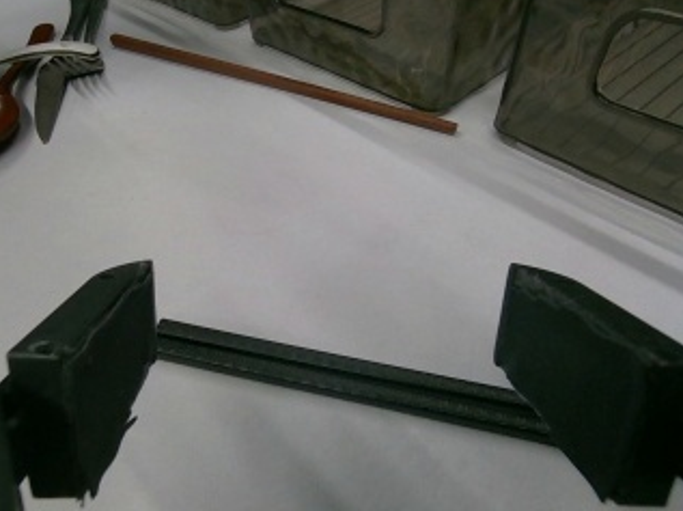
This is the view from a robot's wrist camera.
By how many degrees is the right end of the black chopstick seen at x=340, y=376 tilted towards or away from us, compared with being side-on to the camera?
7 degrees towards
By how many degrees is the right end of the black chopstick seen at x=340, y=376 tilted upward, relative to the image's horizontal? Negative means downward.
-12
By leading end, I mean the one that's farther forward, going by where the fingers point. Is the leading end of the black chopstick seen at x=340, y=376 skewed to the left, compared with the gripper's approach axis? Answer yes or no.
yes
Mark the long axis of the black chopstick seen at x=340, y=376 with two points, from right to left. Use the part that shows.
x=552, y=420 and x=155, y=337
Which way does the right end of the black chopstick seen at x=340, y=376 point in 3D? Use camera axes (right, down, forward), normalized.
[0.98, 0.14, -0.15]
